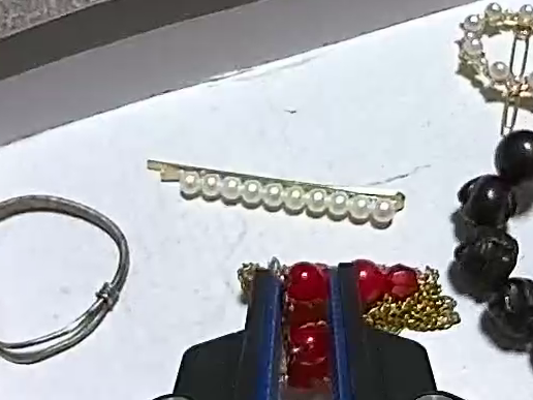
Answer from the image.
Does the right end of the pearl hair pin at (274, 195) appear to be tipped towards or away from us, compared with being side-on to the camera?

Towards

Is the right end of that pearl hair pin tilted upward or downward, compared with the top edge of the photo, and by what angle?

8 degrees down

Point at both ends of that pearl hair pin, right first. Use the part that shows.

(404, 213) and (145, 174)

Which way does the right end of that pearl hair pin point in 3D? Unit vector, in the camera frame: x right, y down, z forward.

(0.98, 0.15, -0.17)

